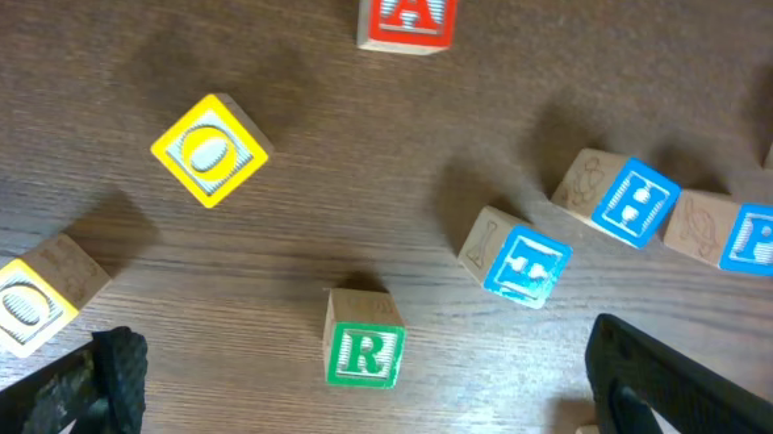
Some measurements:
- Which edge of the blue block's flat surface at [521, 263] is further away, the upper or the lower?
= the lower edge
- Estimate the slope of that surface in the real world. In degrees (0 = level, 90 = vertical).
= 1°
